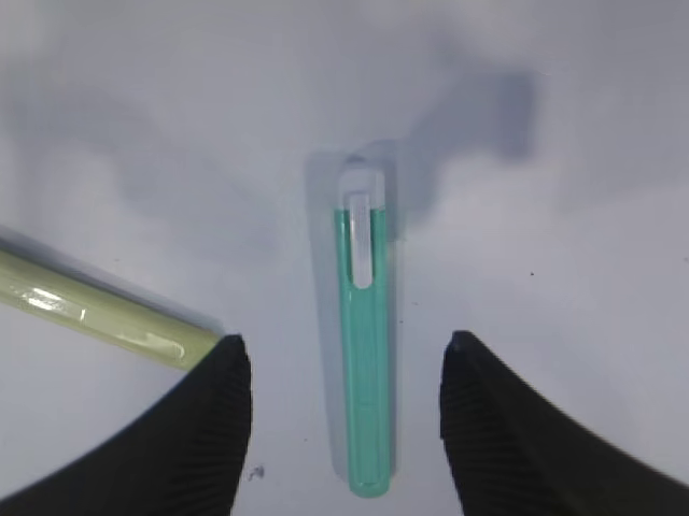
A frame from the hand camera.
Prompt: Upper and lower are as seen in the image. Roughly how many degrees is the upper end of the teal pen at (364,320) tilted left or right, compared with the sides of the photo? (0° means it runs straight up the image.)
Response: 2 degrees left

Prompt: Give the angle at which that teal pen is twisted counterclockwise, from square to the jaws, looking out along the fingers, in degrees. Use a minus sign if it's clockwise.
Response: 3

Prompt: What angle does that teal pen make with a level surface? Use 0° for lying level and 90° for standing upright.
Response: 3 degrees

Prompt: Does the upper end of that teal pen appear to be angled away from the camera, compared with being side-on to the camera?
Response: No

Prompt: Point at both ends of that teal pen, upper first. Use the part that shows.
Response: (359,162) and (369,497)

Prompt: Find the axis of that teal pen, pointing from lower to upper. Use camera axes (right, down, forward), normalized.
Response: x=-0.04, y=-0.90, z=-0.43

